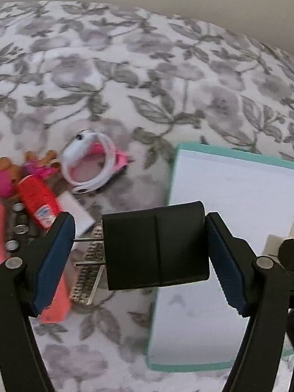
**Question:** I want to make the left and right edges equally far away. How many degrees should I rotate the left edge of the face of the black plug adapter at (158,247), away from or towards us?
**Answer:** turn it 7° away from us

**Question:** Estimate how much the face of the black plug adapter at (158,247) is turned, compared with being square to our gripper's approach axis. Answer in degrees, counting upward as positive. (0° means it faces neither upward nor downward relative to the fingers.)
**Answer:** 29

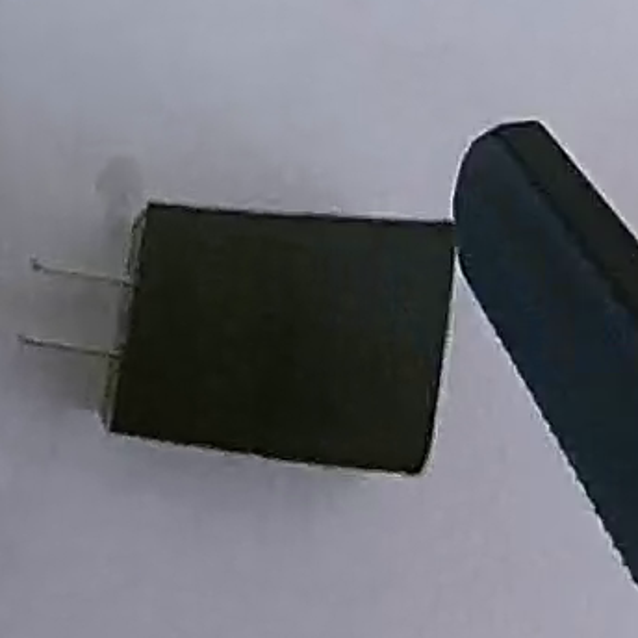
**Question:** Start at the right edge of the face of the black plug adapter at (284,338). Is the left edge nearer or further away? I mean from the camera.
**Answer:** nearer

